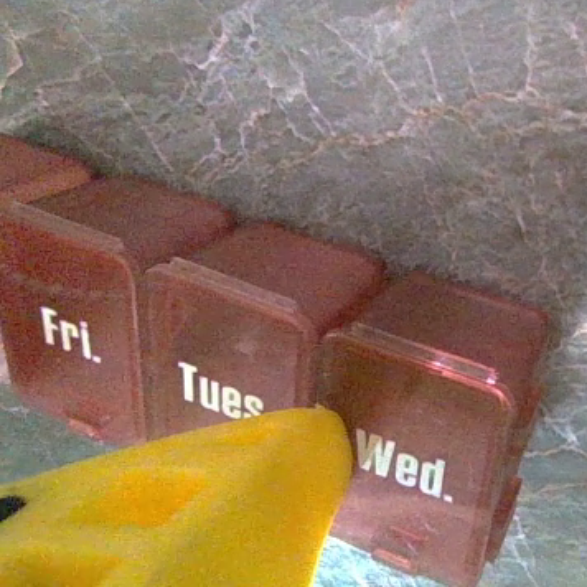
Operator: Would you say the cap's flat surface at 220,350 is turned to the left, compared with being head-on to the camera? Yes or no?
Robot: yes
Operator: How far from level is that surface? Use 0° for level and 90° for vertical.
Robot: 2°
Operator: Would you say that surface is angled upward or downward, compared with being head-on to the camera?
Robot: downward
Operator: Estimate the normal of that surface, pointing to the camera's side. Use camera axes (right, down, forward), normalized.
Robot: x=-0.55, y=0.44, z=-0.71
